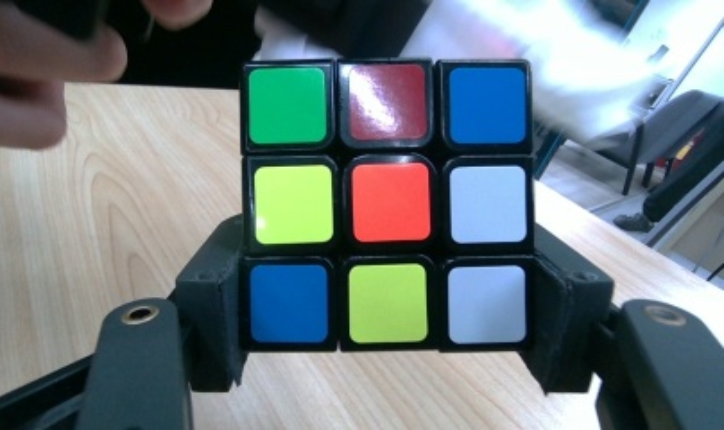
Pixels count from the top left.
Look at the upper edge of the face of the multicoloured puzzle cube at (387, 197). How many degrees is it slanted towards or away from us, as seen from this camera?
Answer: 0 degrees
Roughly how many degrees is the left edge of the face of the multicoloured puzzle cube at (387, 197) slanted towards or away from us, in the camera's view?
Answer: 6 degrees towards
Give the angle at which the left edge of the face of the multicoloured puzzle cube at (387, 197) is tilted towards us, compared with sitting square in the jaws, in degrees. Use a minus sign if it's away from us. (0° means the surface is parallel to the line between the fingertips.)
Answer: -1
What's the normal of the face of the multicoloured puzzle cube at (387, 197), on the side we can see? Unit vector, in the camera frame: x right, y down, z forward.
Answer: [0.04, 0.04, -1.00]
